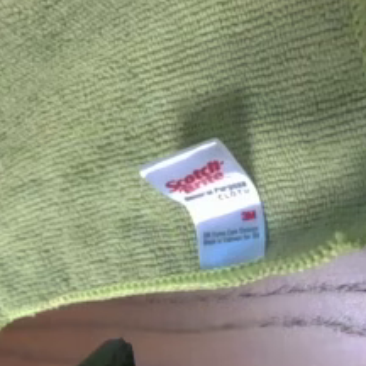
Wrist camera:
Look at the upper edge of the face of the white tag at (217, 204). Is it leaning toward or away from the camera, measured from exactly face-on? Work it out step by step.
Normal (right, down, forward): (-0.49, 0.34, -0.80)
Result: Toward.

